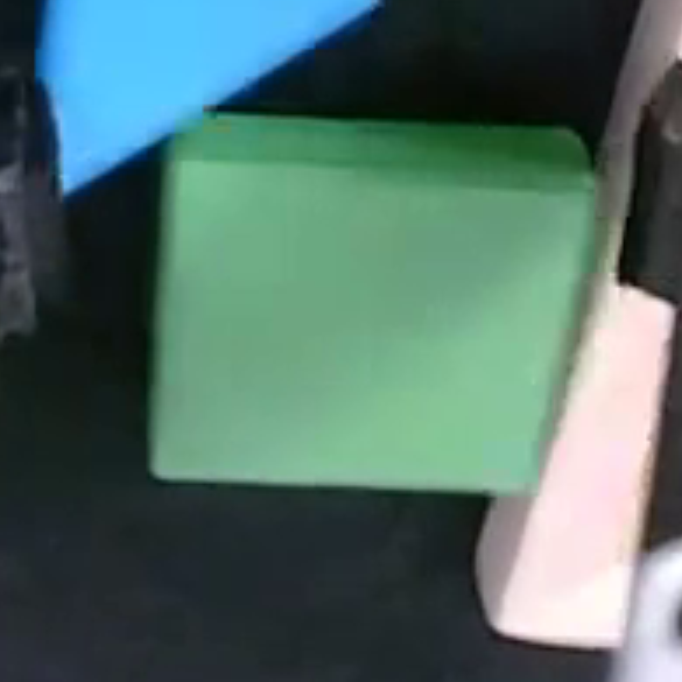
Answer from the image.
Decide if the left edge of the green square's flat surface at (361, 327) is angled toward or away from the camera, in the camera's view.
toward

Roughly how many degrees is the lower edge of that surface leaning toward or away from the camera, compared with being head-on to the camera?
39° away

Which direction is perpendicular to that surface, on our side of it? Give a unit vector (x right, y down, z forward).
[0.12, 0.63, -0.77]

